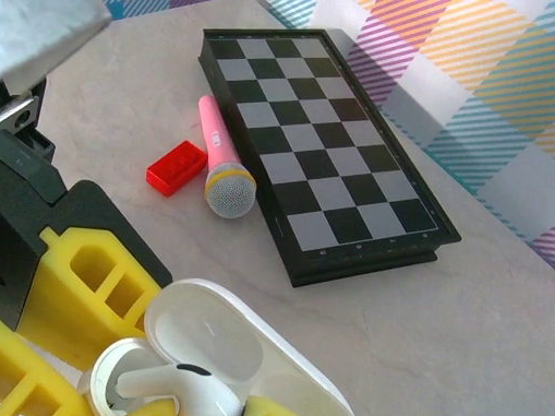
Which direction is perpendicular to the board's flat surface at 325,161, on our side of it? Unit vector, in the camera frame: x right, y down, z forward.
[0.30, -0.60, -0.74]
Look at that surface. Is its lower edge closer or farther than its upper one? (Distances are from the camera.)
closer
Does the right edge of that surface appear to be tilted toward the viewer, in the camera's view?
no
